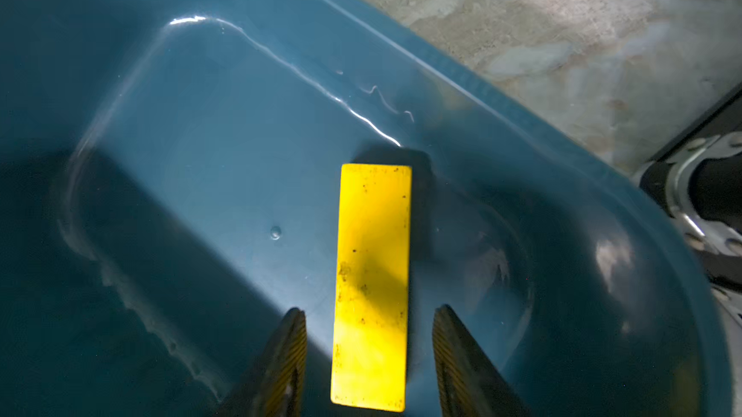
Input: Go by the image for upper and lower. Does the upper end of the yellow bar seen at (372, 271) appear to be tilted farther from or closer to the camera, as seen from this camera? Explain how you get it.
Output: Ends: upper (378, 164); lower (364, 407)
Axis, lower to upper (right, down, forward): x=0.07, y=-0.99, z=-0.10
Result: closer
